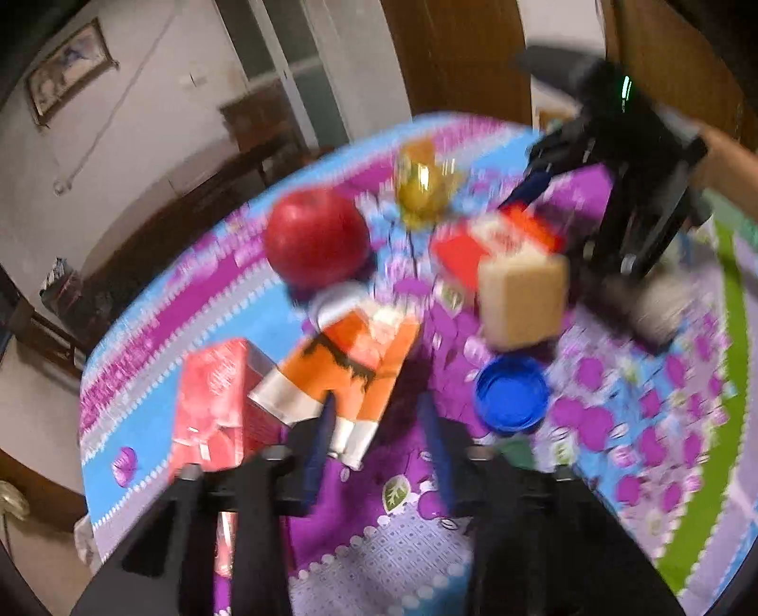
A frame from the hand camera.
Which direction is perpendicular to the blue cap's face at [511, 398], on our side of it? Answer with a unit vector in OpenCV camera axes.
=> [-0.25, -0.62, -0.74]
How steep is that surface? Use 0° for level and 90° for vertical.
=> 1 degree
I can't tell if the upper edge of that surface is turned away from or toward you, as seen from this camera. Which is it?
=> Away
